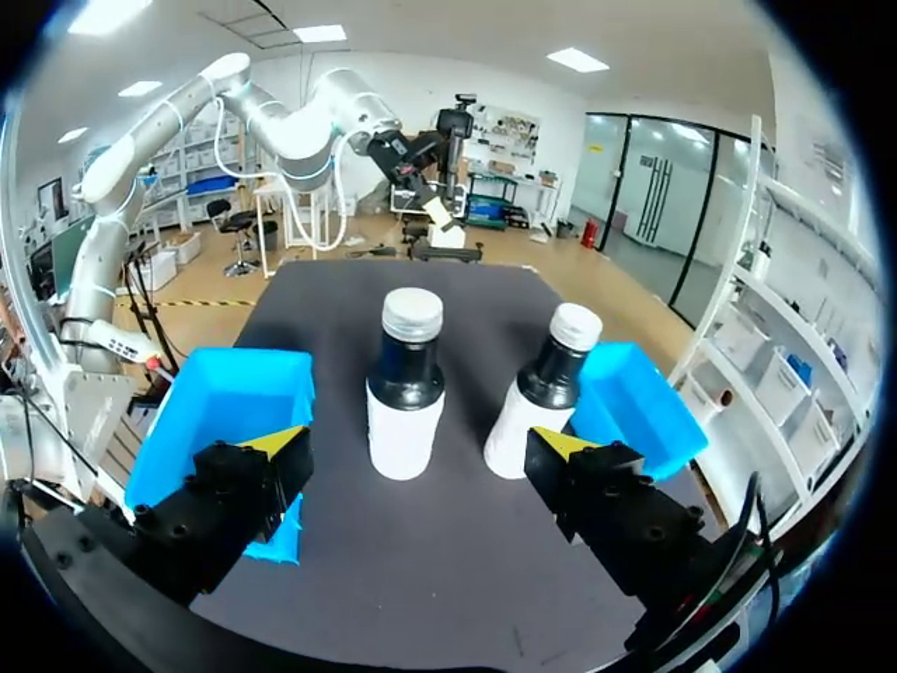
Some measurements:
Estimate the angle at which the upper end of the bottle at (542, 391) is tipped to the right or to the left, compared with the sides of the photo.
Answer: 32 degrees right
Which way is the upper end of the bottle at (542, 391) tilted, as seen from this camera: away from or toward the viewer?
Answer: toward
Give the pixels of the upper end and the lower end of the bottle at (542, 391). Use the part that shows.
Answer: (588, 310) and (488, 468)
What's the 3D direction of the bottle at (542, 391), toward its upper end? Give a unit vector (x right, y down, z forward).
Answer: x=0.27, y=-0.80, z=-0.53
